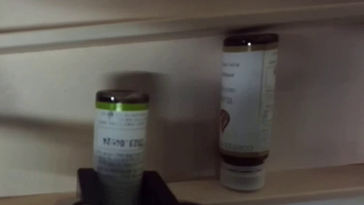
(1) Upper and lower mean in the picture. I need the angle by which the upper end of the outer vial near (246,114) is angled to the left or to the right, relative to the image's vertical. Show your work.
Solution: Ends: upper (253,34); lower (241,190)
Result: To the right by 4°
